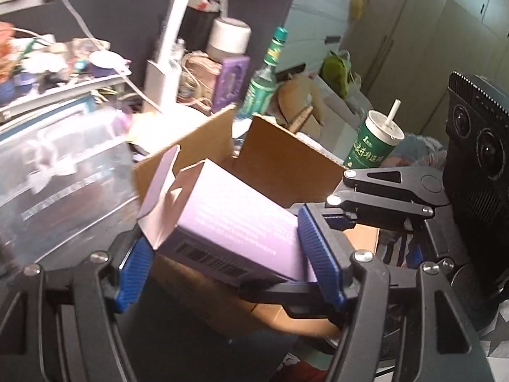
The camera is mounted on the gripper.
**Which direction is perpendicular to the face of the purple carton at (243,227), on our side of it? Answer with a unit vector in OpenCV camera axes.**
[0.62, -0.43, -0.66]

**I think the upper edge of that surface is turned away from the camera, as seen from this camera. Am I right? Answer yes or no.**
yes

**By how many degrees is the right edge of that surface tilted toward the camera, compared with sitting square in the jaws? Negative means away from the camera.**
-33

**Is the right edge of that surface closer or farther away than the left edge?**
farther away

